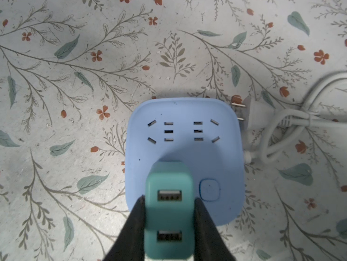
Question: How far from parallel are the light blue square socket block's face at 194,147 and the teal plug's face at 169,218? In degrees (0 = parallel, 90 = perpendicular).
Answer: 4°

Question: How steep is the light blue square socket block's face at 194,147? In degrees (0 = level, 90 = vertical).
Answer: 0°

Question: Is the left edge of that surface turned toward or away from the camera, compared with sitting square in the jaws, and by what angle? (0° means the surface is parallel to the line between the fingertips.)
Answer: 1° away

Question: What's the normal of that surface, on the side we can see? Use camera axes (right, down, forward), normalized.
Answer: (0.01, -0.10, -0.99)

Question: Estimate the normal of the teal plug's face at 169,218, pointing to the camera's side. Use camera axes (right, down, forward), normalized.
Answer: (0.01, -0.04, -1.00)

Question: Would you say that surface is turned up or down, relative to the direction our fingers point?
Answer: Up

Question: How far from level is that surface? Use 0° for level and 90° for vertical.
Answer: 4°

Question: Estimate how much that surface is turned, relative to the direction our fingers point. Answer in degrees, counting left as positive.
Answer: 1

